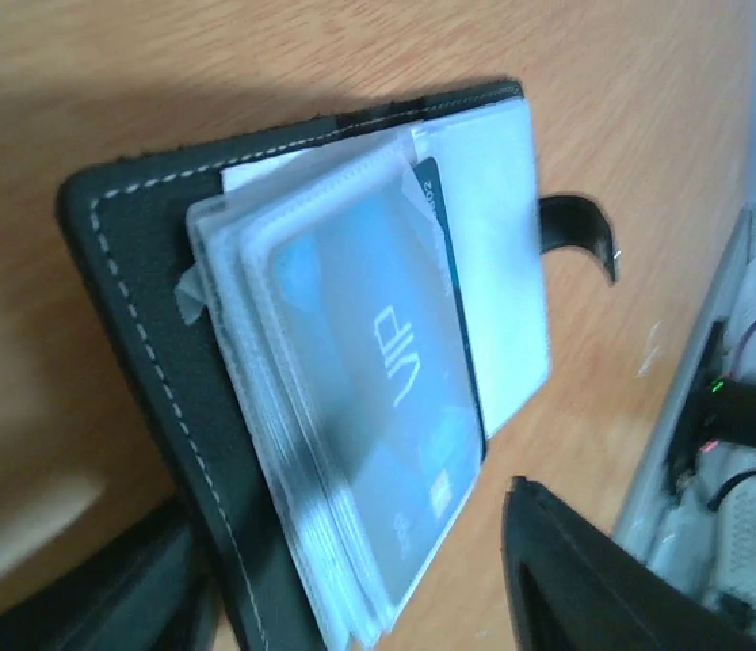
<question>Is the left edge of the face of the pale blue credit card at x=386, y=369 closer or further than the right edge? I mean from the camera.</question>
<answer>Closer</answer>
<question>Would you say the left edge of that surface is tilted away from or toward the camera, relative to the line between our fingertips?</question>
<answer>Toward the camera</answer>
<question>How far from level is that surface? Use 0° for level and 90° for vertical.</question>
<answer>2 degrees</answer>
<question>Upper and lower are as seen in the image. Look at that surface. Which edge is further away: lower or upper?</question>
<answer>The lower edge</answer>
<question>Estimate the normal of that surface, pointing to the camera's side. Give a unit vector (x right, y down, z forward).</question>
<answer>[0.79, 0.10, -0.61]</answer>
